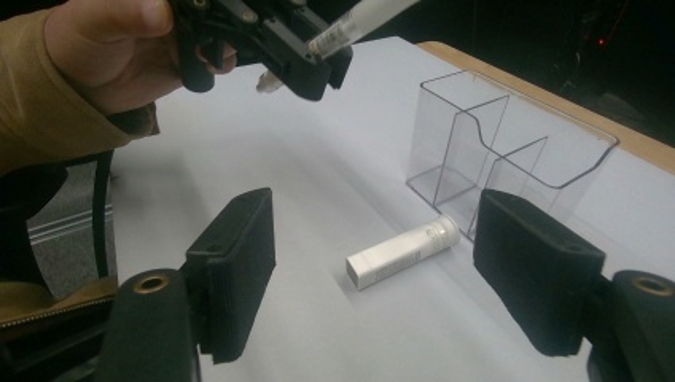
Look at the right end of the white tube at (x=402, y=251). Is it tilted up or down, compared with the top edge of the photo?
Up.
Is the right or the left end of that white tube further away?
Right.
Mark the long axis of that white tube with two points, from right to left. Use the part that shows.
(x=458, y=227) and (x=348, y=275)
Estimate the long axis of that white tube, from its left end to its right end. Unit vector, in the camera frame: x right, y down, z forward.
(0.90, -0.32, 0.30)
